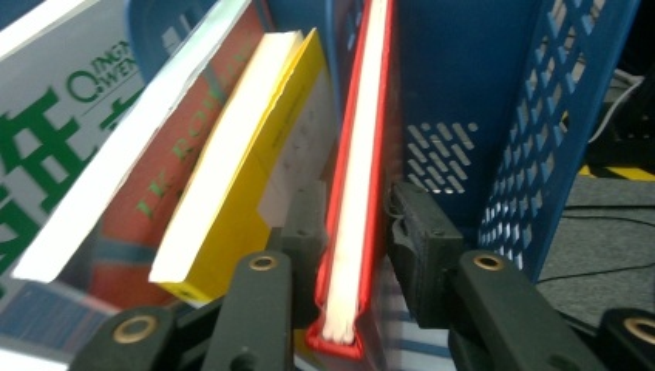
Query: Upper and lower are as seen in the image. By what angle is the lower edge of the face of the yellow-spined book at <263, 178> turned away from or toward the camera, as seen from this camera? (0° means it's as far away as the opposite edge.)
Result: 6° away
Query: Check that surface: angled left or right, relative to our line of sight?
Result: Right
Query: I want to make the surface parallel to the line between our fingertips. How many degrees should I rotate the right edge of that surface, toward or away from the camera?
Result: Turn it 68° toward the camera
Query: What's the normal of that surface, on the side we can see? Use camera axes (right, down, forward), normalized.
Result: [0.93, 0.06, -0.37]
